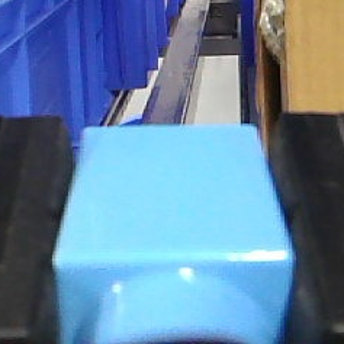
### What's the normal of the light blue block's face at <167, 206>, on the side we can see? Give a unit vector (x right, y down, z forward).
(0.03, -0.83, -0.55)

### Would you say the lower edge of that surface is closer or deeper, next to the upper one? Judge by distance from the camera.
Closer

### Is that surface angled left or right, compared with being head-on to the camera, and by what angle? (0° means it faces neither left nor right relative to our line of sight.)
2 degrees right

